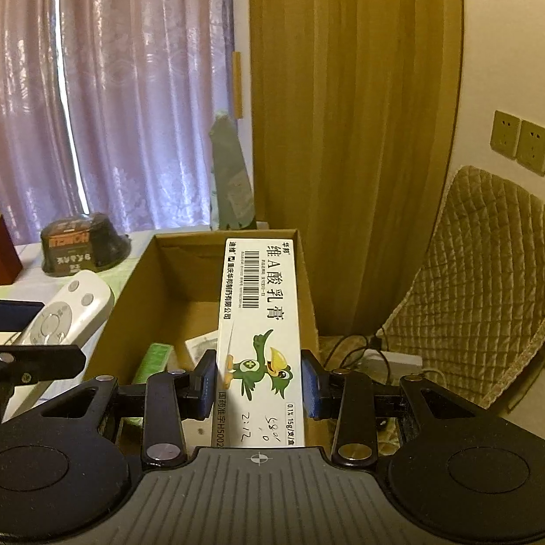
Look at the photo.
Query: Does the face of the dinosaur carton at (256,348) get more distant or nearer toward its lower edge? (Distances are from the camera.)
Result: nearer
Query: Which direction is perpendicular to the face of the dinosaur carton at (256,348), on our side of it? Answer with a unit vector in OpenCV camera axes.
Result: [0.03, -0.60, -0.80]
